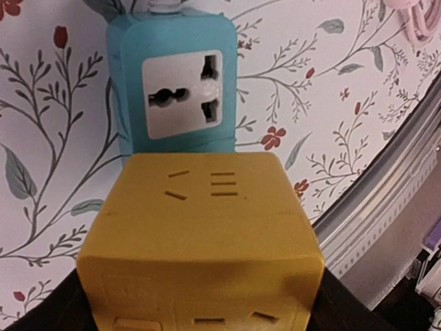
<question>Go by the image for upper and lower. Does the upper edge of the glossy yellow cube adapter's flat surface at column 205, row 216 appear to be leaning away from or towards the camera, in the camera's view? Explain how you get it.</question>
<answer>Normal (right, down, forward): [0.01, -0.89, -0.46]
Result: Away.</answer>
